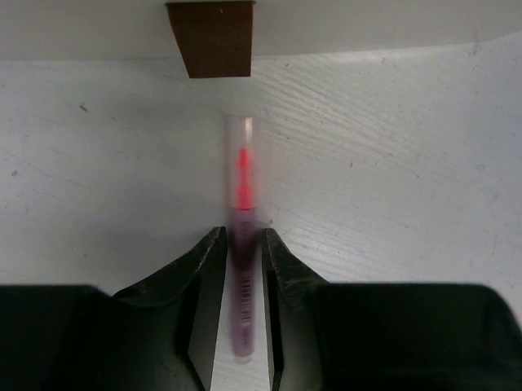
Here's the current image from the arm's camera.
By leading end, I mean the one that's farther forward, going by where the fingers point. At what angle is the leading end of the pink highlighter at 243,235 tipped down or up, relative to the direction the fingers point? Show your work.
Ends: upper 242,117; lower 244,362
Axis, lower to upper (right, down, forward): [0.00, -0.98, -0.20]
Fingers: [0.00, -0.77, 0.64]
Result: 51° up
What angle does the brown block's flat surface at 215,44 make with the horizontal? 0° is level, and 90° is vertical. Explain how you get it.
Normal (right, down, forward): [0.04, 0.99, -0.12]
Up: [0.08, 0.23, -0.97]
Result: 70°
